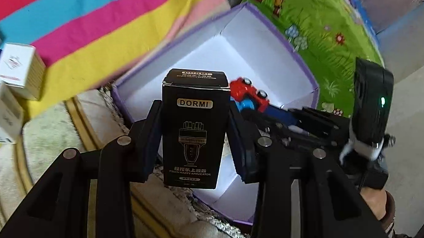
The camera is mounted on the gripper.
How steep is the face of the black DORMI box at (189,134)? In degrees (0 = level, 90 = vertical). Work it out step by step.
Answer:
Normal (right, down, forward): (0.01, 0.43, -0.90)
Up: (0.44, -0.16, -0.88)
Result: 43°
